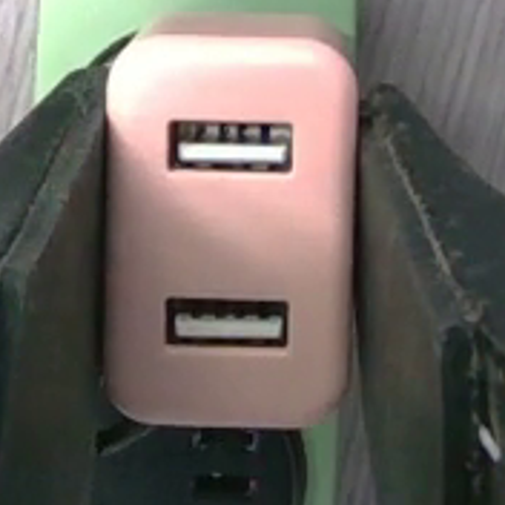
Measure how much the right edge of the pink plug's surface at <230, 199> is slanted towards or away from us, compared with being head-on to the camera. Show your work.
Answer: Normal (right, down, forward): (0.00, 0.26, -0.96)
Result: 1 degree towards
